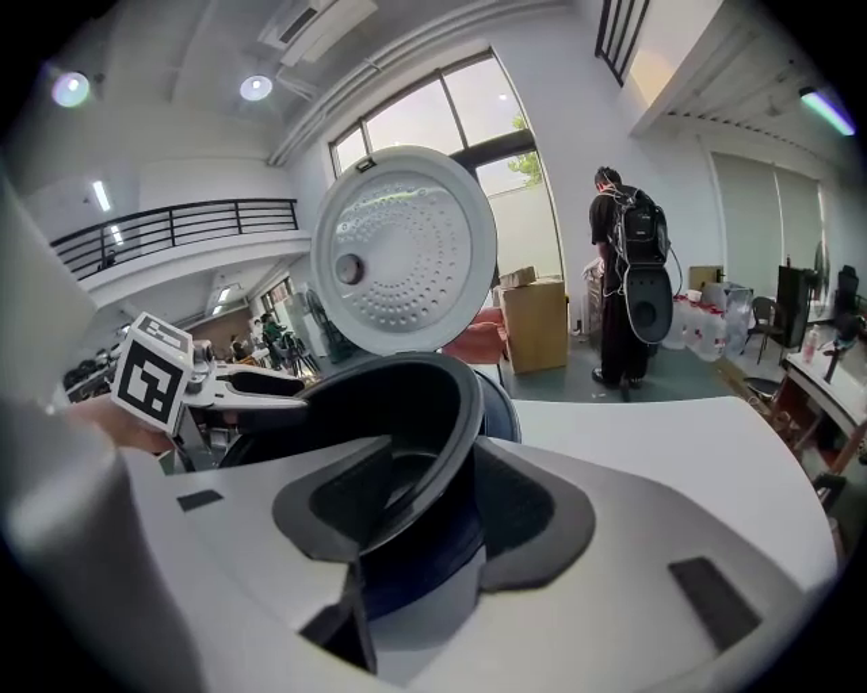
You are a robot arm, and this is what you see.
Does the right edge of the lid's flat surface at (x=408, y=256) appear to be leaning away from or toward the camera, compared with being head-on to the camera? Toward.
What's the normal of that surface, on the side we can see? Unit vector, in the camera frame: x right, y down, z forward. [-0.34, 0.32, -0.88]
